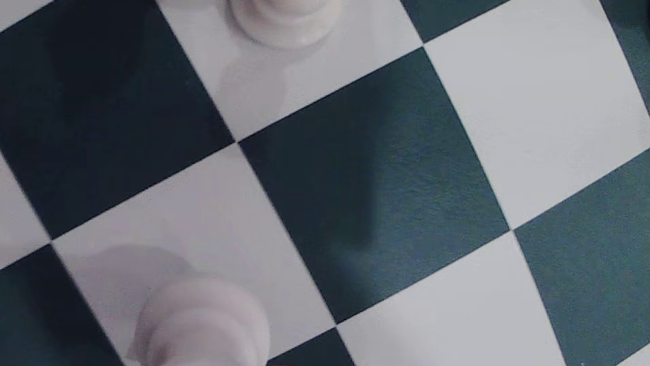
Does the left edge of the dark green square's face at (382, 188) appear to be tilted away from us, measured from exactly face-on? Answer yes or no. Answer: No.
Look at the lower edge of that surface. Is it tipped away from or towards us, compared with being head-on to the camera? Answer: Away.
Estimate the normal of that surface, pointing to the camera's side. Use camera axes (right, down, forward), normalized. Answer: [0.10, 0.13, -0.99]
